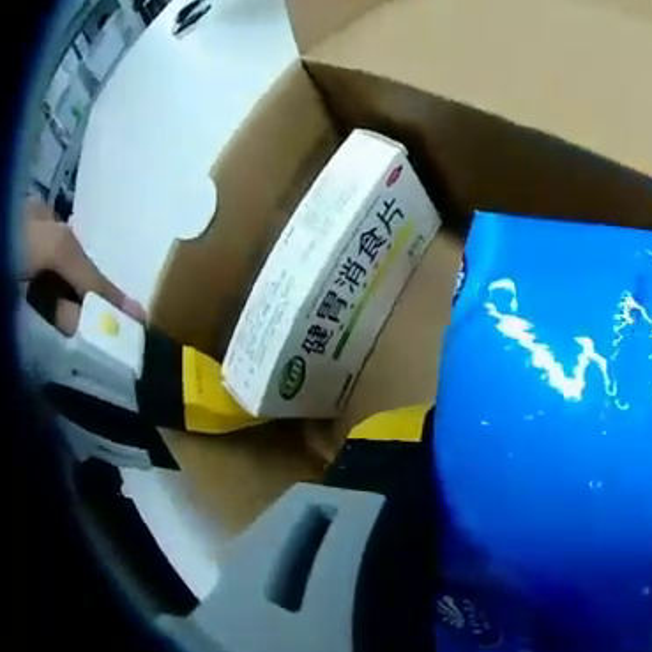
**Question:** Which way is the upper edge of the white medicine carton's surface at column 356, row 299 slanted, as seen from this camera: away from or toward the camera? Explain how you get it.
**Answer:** Normal (right, down, forward): x=0.64, y=0.50, z=-0.58
Result: toward the camera

